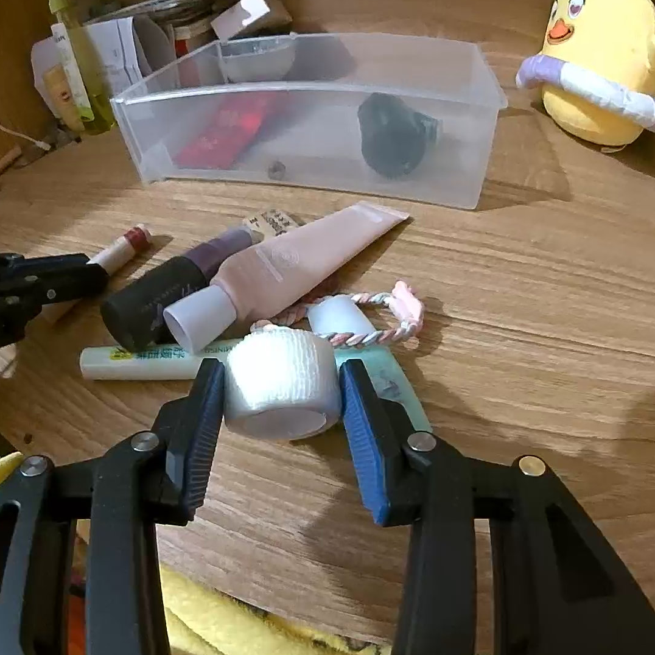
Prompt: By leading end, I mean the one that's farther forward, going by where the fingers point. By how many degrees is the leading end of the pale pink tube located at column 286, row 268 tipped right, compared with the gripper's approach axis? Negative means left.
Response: 48

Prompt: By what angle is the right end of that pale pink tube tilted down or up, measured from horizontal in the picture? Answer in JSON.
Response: {"direction": "up", "degrees": 30}

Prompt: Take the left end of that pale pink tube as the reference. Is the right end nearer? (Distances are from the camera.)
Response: No

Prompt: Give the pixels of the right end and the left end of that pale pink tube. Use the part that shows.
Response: column 400, row 201 and column 172, row 335

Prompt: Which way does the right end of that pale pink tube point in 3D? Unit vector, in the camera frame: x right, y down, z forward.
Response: x=0.65, y=-0.50, z=0.57

